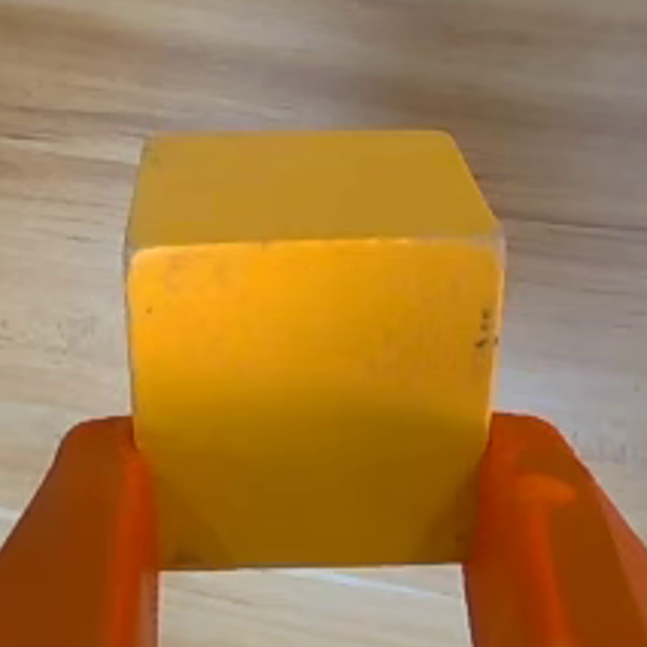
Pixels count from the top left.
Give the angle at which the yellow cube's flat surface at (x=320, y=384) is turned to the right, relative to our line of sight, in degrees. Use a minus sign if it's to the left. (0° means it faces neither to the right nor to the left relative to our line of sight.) 3
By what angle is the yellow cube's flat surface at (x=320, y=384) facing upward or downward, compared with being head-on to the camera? downward by 29 degrees
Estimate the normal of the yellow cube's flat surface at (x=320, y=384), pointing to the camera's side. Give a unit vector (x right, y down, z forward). x=0.04, y=0.44, z=-0.89
